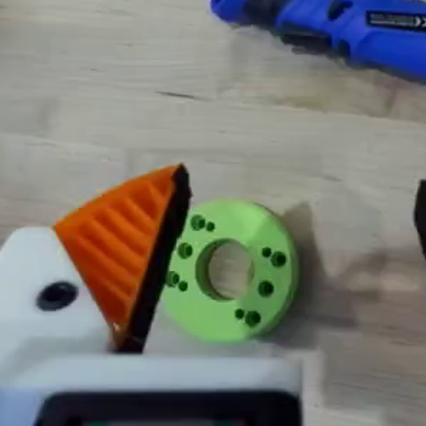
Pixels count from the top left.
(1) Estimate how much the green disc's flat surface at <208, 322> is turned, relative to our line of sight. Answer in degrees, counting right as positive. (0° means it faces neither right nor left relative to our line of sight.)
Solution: -19
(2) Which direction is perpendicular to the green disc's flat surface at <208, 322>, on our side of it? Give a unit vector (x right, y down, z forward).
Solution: [-0.32, -0.12, -0.94]
